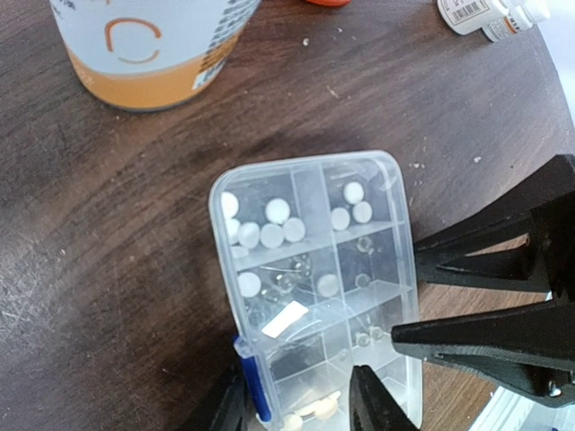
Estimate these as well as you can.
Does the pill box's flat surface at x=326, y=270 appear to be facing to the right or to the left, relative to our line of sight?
Right.
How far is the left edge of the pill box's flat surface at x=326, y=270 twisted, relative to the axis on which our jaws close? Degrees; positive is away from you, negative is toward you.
-19
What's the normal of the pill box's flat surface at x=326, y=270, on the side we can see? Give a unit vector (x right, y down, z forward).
x=0.30, y=-0.03, z=-0.96
